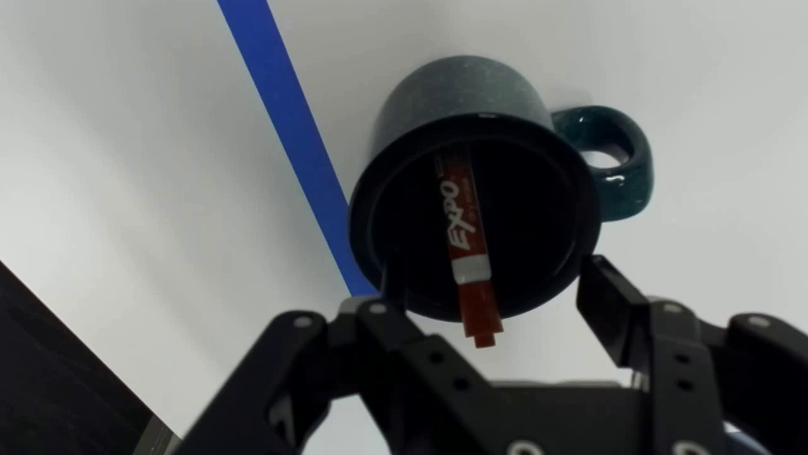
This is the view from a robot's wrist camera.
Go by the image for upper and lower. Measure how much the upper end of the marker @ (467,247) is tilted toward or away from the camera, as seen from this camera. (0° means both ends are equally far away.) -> away by 6°
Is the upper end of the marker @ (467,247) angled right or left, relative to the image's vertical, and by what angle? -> left by 9°
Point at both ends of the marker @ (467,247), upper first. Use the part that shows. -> (451,149) and (484,347)
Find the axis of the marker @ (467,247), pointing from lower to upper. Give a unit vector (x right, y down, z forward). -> x=-0.14, y=-0.98, z=0.17
